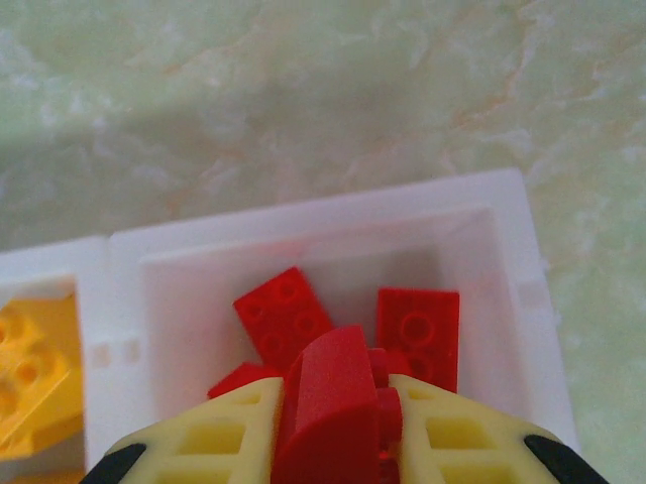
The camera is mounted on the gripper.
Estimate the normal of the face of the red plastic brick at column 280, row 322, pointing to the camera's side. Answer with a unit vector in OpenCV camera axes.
[-0.11, -0.13, -0.99]

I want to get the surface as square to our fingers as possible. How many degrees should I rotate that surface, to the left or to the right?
Turn it right by 6°

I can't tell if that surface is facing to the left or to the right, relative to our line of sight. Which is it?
Left

